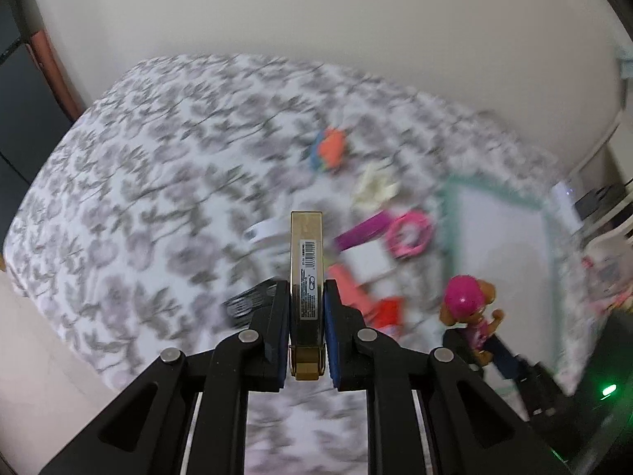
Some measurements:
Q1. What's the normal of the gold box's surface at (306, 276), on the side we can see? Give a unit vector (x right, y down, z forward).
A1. x=0.07, y=-0.27, z=-0.96

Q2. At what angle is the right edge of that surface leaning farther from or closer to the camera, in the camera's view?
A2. 2° farther from the camera.

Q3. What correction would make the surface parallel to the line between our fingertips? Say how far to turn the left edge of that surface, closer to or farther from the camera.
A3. 0°.

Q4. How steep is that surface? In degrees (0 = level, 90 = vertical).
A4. 8°.

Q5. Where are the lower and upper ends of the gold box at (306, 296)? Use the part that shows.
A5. (306, 381) and (305, 210)

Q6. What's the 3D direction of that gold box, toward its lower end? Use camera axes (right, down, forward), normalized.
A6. x=0.02, y=0.97, z=-0.26

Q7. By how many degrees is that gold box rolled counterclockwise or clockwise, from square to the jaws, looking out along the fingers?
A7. 0°.

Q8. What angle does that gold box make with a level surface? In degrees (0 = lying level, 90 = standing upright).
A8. 8°.

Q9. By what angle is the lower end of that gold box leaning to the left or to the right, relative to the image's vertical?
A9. 0°.

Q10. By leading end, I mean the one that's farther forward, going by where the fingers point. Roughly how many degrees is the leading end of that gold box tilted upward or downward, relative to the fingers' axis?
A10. 56° upward.

